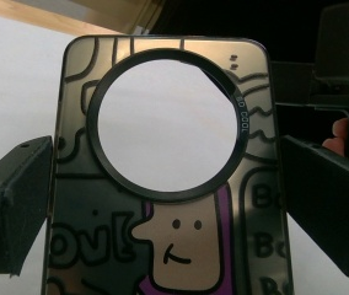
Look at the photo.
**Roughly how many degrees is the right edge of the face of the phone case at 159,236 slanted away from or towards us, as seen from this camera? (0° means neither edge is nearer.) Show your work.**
Normal (right, down, forward): (0.12, -0.24, -0.96)
Result: Away by 4°

